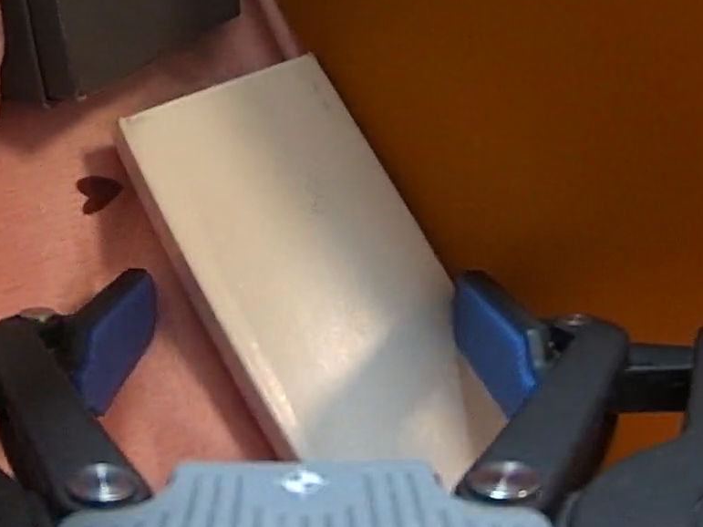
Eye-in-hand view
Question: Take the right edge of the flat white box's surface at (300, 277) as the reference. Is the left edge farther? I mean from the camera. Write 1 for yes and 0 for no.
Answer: 0

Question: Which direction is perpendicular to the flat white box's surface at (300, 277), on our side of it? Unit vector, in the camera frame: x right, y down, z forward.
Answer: [0.42, -0.27, -0.87]

